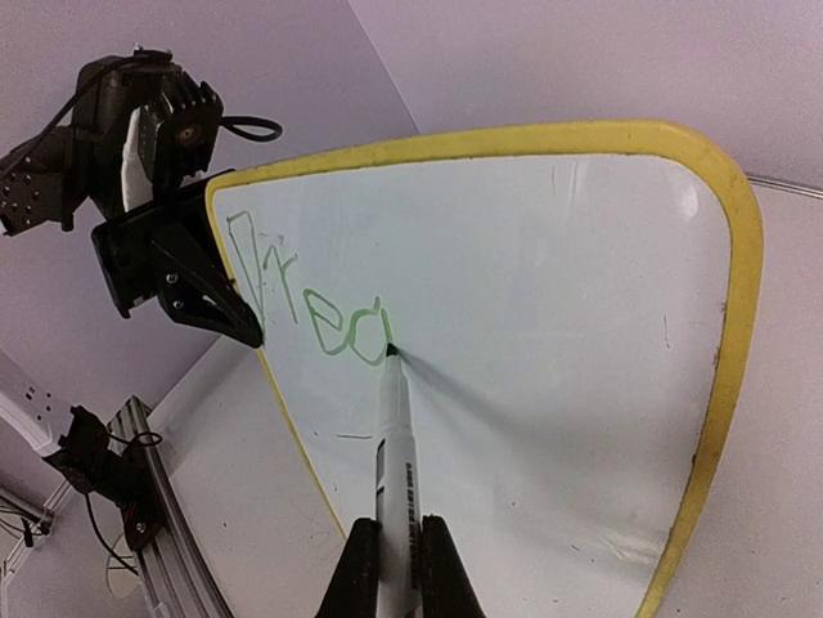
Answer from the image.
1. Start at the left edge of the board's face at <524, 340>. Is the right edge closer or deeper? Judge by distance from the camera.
Closer
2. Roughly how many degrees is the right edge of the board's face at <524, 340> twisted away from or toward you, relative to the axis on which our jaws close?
42 degrees toward
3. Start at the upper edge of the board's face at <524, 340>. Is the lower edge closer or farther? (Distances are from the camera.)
Farther
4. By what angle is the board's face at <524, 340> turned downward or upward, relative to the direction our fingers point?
7 degrees down
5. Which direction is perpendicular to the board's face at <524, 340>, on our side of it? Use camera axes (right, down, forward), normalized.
x=-0.65, y=0.42, z=-0.63
